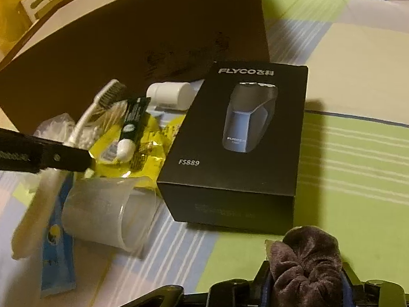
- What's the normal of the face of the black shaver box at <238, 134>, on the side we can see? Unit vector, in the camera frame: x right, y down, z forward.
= (-0.17, -0.66, -0.74)
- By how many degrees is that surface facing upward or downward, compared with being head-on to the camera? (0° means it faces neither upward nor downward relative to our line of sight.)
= Up by 45 deg.
